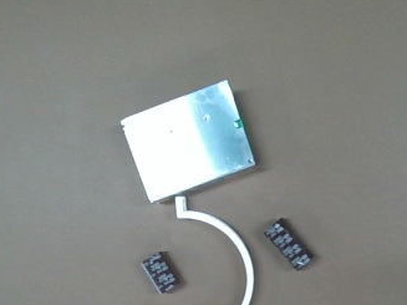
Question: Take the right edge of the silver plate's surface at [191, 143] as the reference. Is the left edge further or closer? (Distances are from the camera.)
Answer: further

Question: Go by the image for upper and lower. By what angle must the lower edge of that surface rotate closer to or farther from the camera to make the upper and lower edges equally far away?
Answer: turn it farther from the camera by 7 deg

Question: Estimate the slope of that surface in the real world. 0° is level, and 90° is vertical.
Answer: 1 deg

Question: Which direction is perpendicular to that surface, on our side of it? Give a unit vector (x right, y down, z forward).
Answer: [-0.13, -0.11, -0.99]

